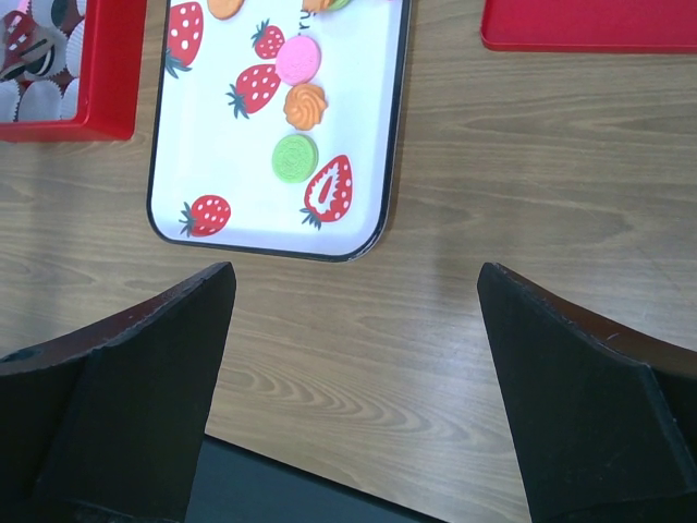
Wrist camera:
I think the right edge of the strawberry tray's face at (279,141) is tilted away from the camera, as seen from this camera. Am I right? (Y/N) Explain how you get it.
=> Normal (right, down, forward): x=-0.41, y=-0.03, z=-0.91
Result: N
